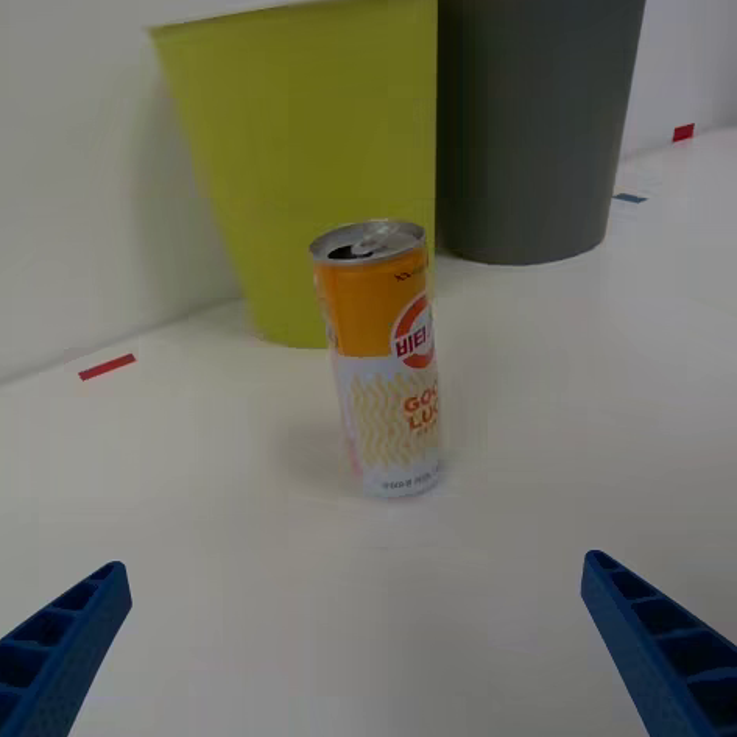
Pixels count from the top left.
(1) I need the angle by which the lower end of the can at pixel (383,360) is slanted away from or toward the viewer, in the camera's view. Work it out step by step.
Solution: Ends: lower (403,496); upper (362,222)
Axis, upper to lower (right, down, forward): [0.14, 0.86, 0.49]
Result: 31° away.
